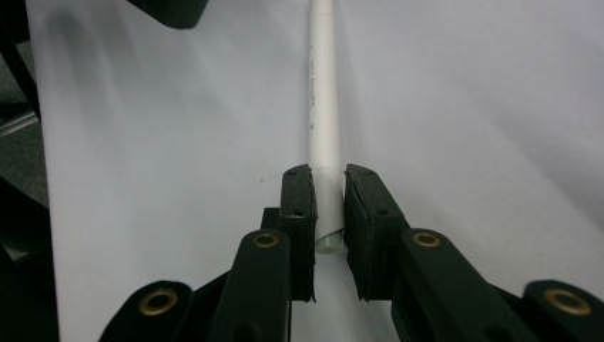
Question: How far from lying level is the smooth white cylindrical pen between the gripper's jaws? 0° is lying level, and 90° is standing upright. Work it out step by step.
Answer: Ends: upper 318,0; lower 331,253
Axis, lower to upper (right, down, forward): x=0.00, y=-0.88, z=0.48
Up: x=-0.12, y=-0.43, z=-0.90
Result: 3 degrees

